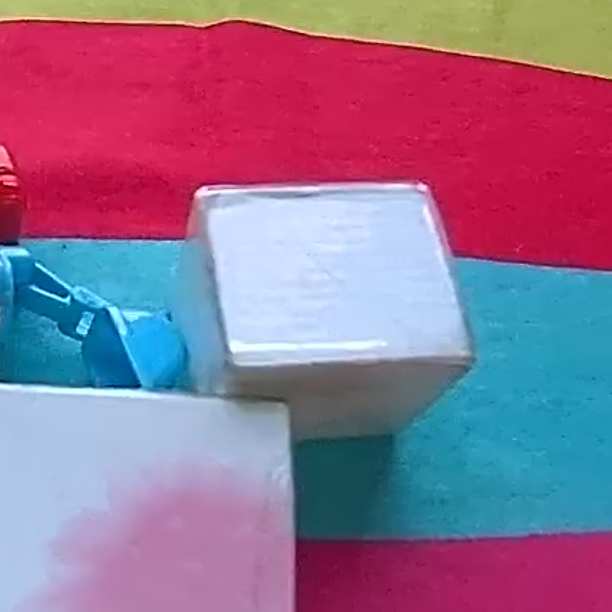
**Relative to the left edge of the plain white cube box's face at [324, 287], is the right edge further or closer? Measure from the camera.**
further

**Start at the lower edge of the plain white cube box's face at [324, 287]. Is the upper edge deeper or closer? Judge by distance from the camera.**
deeper

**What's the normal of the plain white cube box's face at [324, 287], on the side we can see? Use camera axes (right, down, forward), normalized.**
(0.28, -0.43, -0.86)

